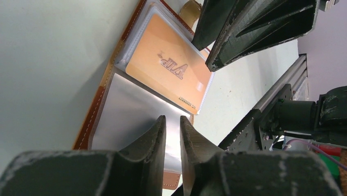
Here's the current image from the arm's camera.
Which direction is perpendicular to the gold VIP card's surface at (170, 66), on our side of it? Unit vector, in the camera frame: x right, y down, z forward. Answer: x=0.64, y=0.07, z=-0.77
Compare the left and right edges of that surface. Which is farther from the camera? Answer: The right edge
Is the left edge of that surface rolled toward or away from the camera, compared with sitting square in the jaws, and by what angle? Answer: Toward the camera by 40 degrees
